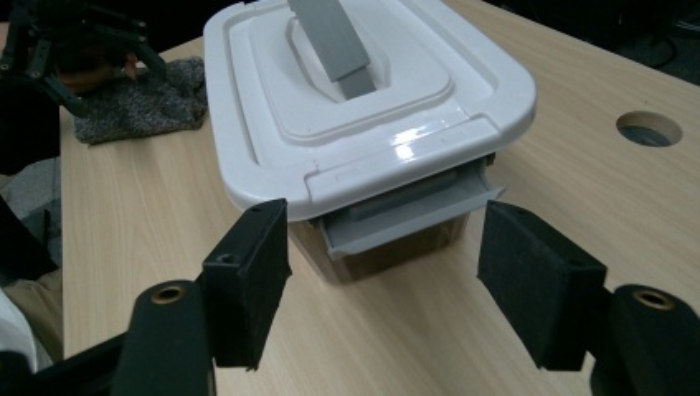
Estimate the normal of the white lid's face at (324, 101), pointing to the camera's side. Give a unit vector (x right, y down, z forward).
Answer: [-0.10, -0.63, -0.77]
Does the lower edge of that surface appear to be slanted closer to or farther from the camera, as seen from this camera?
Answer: Closer
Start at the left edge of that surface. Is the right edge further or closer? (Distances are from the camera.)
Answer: Closer
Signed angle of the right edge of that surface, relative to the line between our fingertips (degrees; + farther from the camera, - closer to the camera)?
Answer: -6
